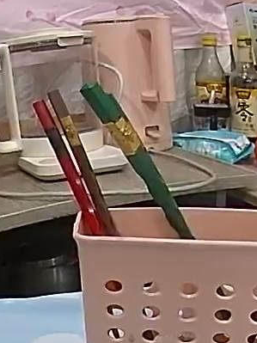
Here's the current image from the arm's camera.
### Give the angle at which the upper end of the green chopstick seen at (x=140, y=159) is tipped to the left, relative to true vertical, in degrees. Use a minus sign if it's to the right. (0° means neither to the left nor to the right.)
26

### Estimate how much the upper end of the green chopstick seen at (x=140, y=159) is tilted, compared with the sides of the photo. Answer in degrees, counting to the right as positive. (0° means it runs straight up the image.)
-32

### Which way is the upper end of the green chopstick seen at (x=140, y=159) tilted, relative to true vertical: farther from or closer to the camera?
Closer

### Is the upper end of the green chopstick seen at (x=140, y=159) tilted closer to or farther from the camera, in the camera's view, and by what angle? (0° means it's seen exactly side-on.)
Closer by 27 deg

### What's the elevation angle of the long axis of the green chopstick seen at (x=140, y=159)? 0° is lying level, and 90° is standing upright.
59 deg

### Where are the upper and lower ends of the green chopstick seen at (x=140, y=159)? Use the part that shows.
(x=88, y=81) and (x=188, y=241)

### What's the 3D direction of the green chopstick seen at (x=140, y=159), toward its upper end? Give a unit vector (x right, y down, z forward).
[-0.46, -0.77, -0.45]

